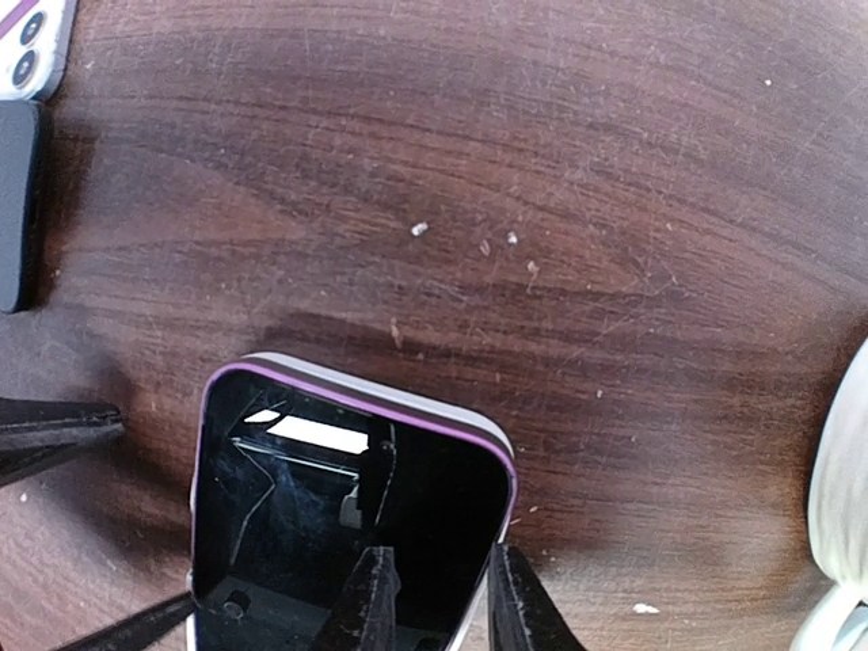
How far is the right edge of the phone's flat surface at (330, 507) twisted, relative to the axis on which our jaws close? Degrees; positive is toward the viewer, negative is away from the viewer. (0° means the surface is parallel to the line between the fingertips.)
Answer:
4
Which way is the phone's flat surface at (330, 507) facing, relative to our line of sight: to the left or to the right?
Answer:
Left.
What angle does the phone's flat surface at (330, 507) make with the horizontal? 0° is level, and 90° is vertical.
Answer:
3°.
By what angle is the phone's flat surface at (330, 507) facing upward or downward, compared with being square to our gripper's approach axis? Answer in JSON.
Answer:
{"direction": "up", "degrees": 17}
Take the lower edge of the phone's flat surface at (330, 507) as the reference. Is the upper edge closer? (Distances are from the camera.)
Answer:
Yes.
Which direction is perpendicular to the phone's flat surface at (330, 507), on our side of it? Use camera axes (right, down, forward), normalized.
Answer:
[-0.09, 0.12, -0.99]
